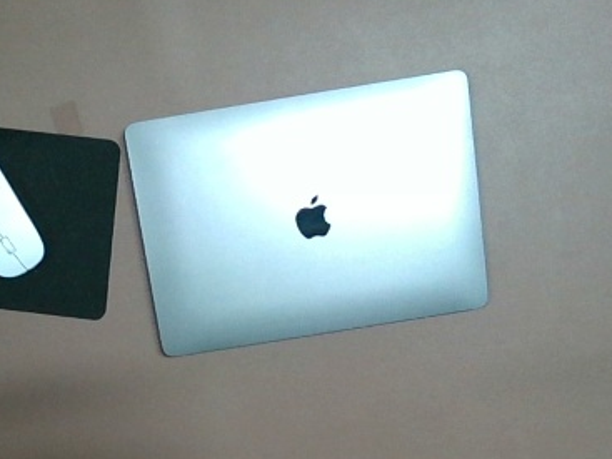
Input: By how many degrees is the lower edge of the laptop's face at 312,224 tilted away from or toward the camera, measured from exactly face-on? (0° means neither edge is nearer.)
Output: toward by 1°
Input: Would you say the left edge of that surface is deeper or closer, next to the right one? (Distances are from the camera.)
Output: closer
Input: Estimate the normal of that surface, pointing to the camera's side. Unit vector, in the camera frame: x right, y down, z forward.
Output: x=0.15, y=-0.01, z=-0.99
